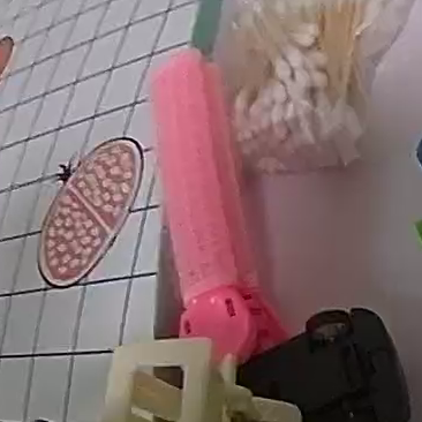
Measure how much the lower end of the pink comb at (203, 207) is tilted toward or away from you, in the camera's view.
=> Toward by 26 deg
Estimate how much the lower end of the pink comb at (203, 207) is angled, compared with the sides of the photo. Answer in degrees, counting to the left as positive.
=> -9
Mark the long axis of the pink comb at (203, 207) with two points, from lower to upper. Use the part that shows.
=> (234, 362) and (186, 49)
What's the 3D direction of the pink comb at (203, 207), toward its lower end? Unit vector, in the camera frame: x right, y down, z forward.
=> (0.16, 0.90, -0.41)
